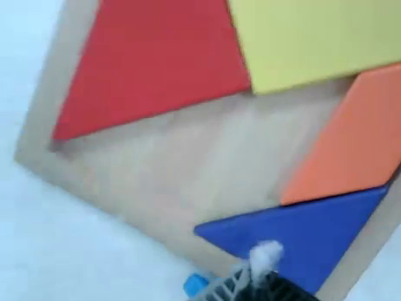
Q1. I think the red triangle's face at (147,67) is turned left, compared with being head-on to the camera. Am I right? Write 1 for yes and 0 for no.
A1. 1

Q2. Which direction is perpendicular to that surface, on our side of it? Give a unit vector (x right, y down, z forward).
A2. x=-0.27, y=0.11, z=-0.96

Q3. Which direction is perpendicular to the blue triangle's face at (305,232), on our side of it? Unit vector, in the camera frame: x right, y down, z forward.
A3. x=-0.27, y=0.19, z=-0.95

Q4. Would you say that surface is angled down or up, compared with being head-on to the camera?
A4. Down.

